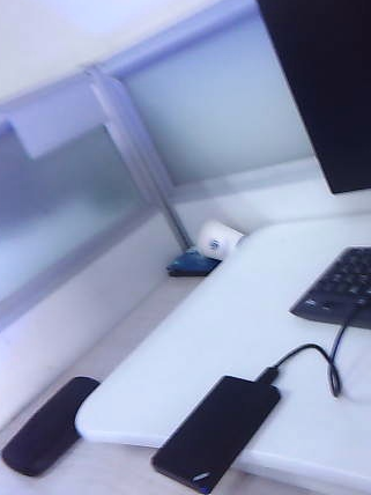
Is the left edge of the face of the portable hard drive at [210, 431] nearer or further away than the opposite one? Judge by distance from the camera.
further away

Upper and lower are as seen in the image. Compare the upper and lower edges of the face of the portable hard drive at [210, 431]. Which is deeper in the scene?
the upper edge

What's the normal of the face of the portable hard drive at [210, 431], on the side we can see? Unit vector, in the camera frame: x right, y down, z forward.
(-0.43, -0.84, -0.32)

